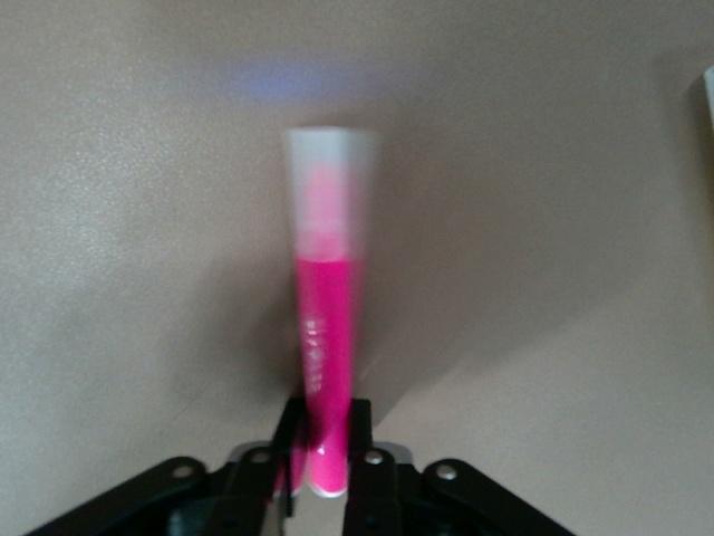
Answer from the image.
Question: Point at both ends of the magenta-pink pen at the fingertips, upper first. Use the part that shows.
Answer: column 330, row 127 and column 327, row 496

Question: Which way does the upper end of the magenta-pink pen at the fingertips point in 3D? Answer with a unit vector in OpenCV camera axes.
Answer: x=0.03, y=-0.96, z=-0.27

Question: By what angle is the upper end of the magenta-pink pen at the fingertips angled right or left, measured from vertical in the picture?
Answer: 1 degree right

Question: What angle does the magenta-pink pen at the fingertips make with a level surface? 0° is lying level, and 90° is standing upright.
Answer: 6 degrees

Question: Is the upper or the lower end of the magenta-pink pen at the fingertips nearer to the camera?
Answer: Upper

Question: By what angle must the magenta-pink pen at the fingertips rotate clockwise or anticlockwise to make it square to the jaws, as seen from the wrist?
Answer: Turn it 2 degrees anticlockwise

